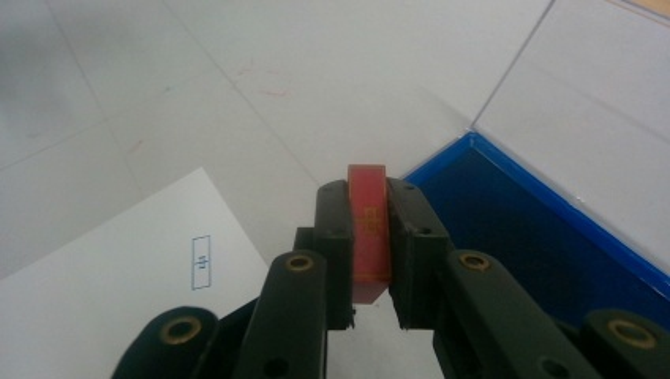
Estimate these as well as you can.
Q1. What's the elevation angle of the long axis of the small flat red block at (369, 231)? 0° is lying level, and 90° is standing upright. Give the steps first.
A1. Ends: upper (366, 164); lower (373, 302)
Axis, lower to upper (right, down, forward): (0.01, -0.86, 0.50)
Up: (-0.06, -0.52, -0.85)
Result: 1°

